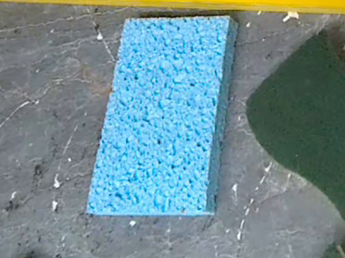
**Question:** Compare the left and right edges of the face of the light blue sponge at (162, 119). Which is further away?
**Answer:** The left edge

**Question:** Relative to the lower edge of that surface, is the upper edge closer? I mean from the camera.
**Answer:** No

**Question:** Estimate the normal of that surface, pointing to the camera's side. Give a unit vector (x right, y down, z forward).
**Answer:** [-0.43, -0.23, -0.87]

